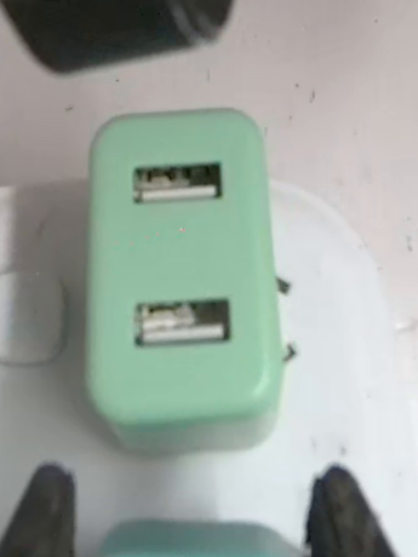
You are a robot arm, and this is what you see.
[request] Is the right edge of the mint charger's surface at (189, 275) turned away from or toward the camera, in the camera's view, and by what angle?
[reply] toward by 1 deg
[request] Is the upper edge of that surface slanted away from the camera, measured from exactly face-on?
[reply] yes
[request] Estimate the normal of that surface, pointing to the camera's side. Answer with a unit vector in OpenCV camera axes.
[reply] x=0.00, y=-0.22, z=-0.98
